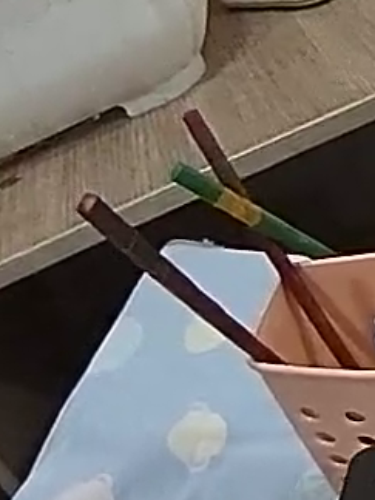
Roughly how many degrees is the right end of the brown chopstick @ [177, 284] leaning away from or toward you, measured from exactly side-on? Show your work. Ends: right [277, 365]; left [80, 199]
Axis, left to right (right, down, forward): x=0.59, y=0.52, z=0.62
Result: 40 deg away from me
